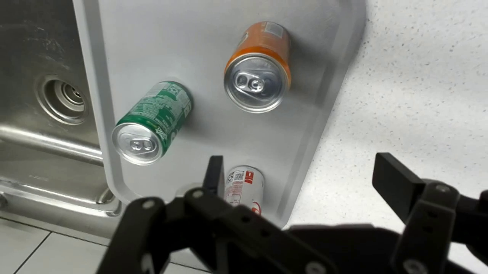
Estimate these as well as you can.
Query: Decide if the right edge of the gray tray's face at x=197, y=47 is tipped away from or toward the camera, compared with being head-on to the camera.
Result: toward
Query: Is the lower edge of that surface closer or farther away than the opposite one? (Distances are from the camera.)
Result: farther away
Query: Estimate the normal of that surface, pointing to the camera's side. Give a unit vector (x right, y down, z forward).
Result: [-0.15, 0.57, -0.81]
